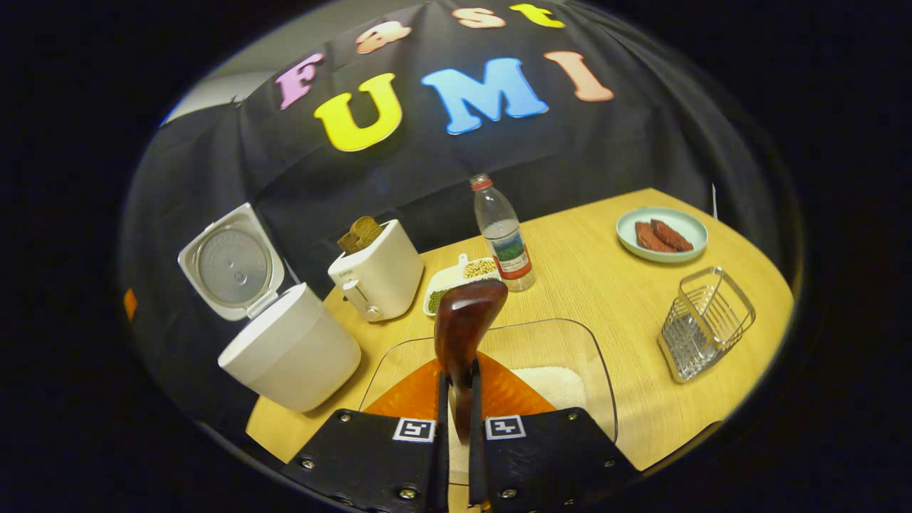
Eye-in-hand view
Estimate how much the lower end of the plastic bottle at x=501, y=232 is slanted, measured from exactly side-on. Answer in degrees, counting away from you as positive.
19
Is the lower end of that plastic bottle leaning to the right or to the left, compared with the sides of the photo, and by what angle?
20° right
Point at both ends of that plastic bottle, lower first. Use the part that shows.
x=520, y=290 and x=478, y=174
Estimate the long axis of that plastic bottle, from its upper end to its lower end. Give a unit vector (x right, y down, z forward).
x=0.35, y=0.87, z=0.34
